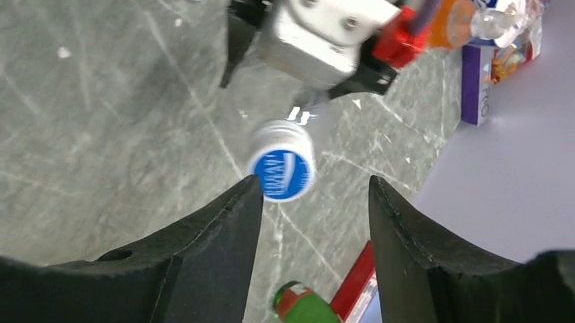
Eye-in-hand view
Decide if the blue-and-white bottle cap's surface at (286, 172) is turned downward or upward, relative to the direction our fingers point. upward
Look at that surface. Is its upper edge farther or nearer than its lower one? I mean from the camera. nearer
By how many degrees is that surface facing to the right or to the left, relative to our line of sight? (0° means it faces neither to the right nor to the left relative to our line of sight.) to the right by 7°
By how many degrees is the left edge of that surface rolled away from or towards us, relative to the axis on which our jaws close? towards us by 12°
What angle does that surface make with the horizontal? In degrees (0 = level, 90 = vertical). 29°
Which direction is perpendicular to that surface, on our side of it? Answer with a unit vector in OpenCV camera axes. [0.11, 0.48, -0.87]
